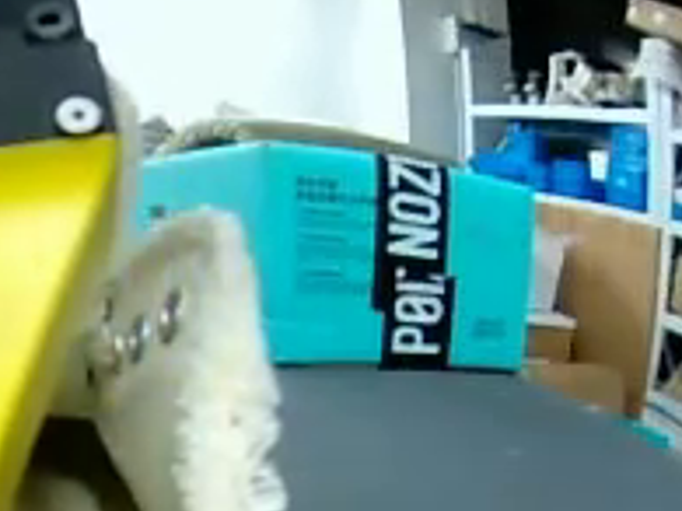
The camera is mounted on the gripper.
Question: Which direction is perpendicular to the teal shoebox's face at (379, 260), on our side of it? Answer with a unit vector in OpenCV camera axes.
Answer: x=0.47, y=0.09, z=-0.88

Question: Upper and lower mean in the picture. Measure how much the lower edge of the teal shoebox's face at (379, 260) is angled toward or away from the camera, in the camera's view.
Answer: away by 7°

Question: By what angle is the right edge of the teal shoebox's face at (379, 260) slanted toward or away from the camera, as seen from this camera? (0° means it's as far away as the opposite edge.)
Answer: away by 31°

